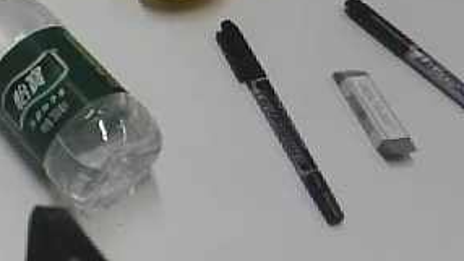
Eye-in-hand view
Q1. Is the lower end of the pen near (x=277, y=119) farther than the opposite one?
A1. no

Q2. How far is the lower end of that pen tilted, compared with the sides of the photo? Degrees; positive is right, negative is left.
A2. 30

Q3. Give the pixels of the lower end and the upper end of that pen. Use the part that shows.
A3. (x=338, y=223) and (x=221, y=22)

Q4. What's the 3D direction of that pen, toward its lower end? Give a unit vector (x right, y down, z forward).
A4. (0.38, 0.78, -0.49)

